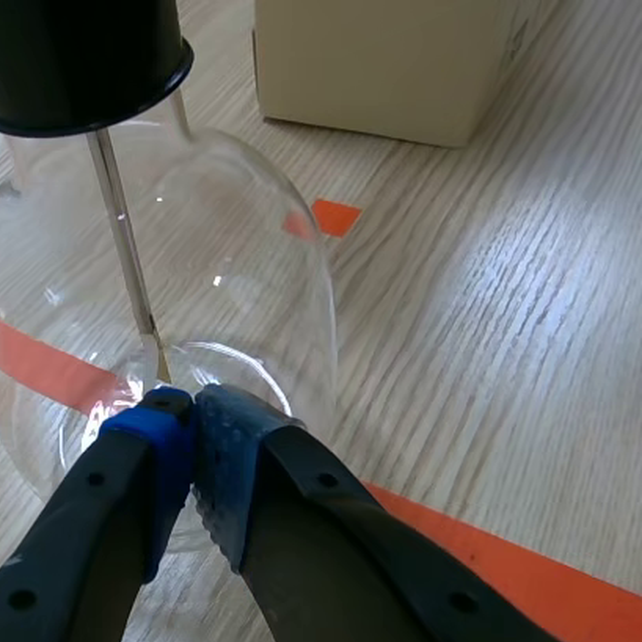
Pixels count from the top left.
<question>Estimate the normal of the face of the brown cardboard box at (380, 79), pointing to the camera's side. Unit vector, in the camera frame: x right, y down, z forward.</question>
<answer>[-0.42, 0.60, -0.68]</answer>
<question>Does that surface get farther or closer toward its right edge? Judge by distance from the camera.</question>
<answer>Closer</answer>
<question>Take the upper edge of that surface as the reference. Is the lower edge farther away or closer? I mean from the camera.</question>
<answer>Farther away</answer>
